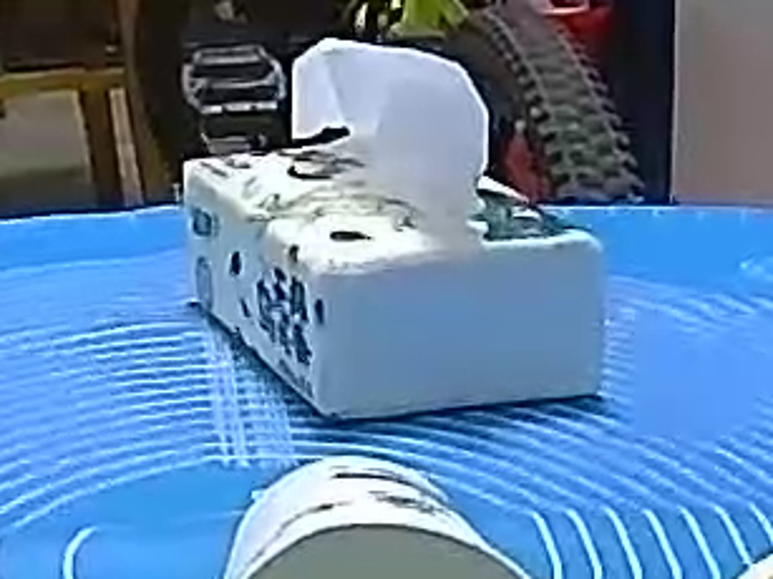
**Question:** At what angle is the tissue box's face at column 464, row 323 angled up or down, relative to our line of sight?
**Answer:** 16° down

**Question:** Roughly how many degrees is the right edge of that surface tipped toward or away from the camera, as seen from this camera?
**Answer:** 23° away from the camera

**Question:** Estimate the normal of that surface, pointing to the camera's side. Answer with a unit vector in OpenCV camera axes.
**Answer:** (0.35, 0.24, -0.91)

